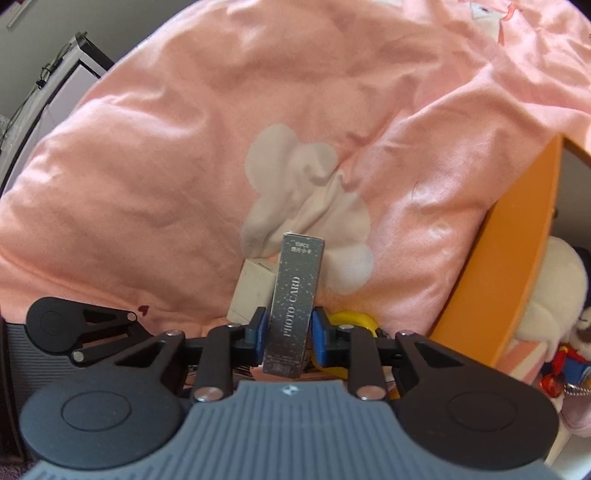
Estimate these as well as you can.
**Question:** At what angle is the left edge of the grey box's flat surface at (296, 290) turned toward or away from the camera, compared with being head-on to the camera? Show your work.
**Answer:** Normal (right, down, forward): (-0.05, -0.30, -0.95)
Result: Away by 3°.

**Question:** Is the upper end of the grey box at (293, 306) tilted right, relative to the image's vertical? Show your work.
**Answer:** Ends: upper (304, 235); lower (282, 376)
Result: Yes.

